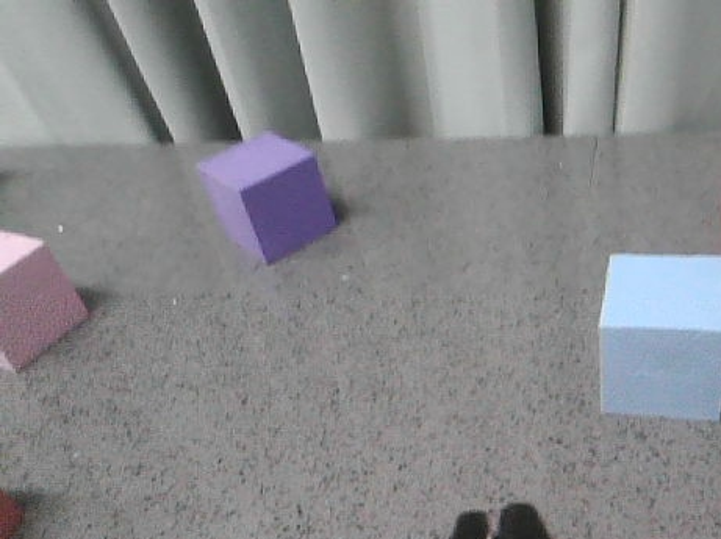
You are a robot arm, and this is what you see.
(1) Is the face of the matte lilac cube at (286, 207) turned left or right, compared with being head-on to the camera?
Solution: Right.
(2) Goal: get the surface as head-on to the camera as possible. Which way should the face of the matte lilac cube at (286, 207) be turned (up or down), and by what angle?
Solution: Turn it 19° up.
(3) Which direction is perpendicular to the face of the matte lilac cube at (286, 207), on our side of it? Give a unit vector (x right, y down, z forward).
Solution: x=0.58, y=0.34, z=-0.74
